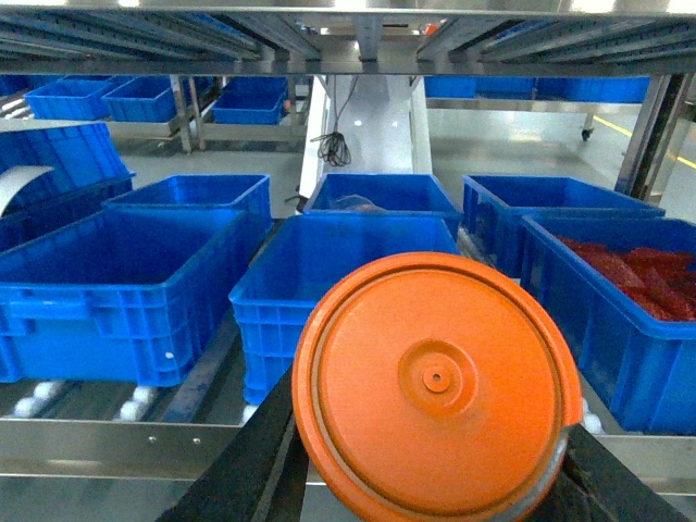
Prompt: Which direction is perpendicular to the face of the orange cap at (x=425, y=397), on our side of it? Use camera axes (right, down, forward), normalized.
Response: x=-0.02, y=-0.24, z=-0.97

